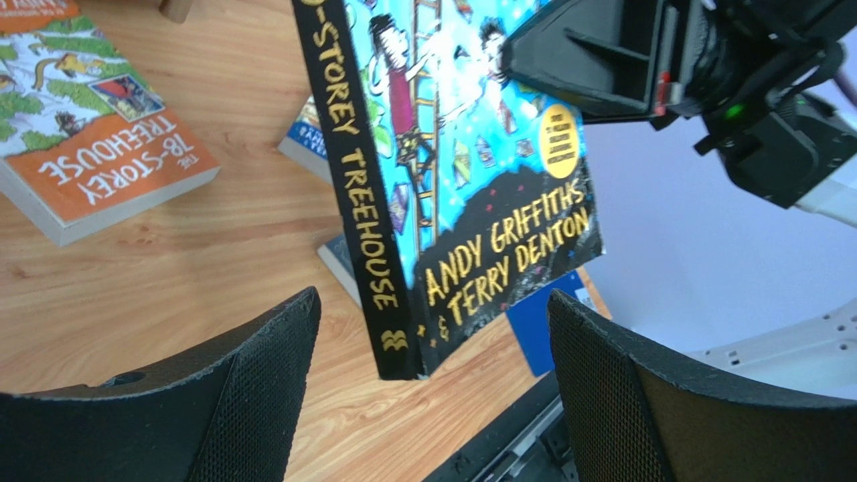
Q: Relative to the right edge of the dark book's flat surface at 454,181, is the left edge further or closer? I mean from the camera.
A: Closer.
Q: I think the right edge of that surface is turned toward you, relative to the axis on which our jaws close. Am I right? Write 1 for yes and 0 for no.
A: 0
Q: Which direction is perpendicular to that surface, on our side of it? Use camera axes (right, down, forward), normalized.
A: (0.69, -0.03, -0.72)
